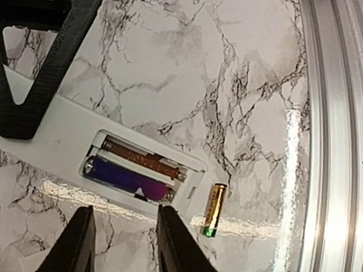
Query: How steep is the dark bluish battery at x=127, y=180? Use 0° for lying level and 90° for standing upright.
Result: 35 degrees
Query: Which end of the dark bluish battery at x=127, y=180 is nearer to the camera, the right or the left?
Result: left
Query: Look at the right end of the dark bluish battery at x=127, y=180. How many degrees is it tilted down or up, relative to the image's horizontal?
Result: 20 degrees down
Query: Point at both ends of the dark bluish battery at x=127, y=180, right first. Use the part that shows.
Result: x=169, y=195 and x=86, y=164
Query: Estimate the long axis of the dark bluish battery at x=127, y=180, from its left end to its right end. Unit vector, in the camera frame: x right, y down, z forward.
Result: [0.82, 0.36, 0.45]
